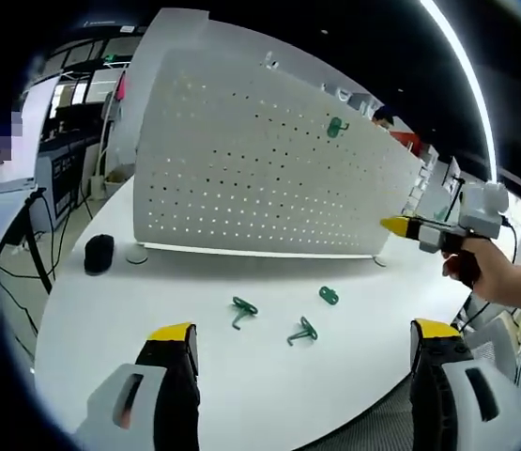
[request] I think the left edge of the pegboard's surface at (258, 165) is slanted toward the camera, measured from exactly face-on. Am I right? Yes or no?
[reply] Yes.
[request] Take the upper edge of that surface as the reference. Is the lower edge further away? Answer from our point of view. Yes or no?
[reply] Yes.
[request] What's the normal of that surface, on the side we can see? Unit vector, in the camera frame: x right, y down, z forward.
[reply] x=0.26, y=0.48, z=-0.84
